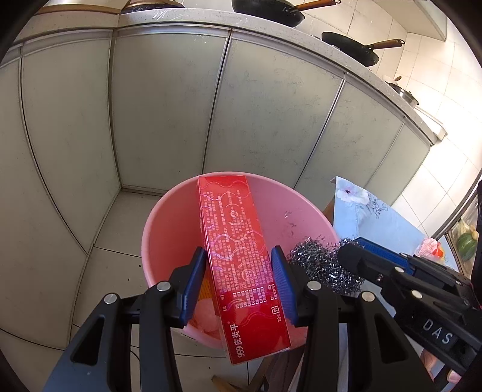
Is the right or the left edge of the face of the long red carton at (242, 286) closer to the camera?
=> left
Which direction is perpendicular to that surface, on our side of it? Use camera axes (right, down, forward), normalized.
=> x=0.15, y=-0.58, z=-0.80
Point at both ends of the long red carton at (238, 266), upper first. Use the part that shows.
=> (218, 172) and (261, 358)
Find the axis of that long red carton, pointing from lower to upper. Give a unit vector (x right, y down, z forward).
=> x=-0.22, y=-0.82, z=0.53
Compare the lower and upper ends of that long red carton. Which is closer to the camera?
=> lower
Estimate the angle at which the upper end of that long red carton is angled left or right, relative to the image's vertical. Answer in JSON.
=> {"direction": "left", "degrees": 13}
